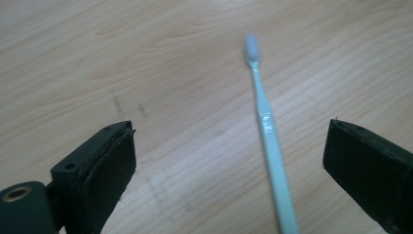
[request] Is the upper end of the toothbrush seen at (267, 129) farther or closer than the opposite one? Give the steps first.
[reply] Ends: upper (247, 35); lower (289, 233)
Axis, lower to upper (right, down, forward): [-0.10, -0.93, 0.36]
Result: Farther
